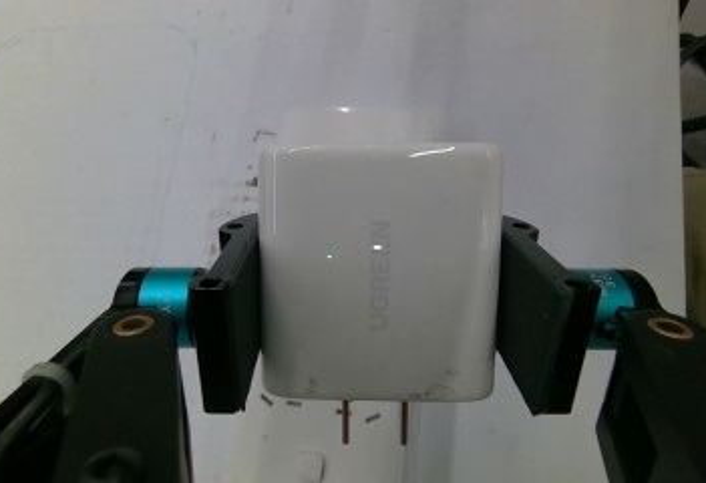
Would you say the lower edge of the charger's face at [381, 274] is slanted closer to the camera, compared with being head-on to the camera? No
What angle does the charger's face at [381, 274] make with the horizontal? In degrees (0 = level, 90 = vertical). 20°
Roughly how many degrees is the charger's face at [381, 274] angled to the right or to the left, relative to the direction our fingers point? 4° to the left
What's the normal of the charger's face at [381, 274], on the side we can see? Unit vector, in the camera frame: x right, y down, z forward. (-0.02, 0.10, -1.00)
